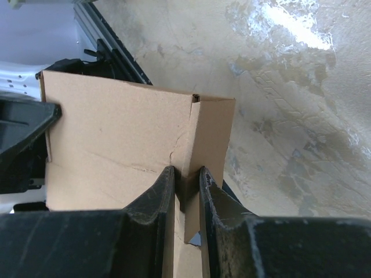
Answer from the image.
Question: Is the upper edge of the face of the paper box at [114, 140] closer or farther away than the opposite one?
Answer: Closer.

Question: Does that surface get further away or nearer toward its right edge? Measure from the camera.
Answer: Nearer.

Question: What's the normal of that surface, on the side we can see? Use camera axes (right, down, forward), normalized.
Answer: [-0.60, 0.22, -0.77]

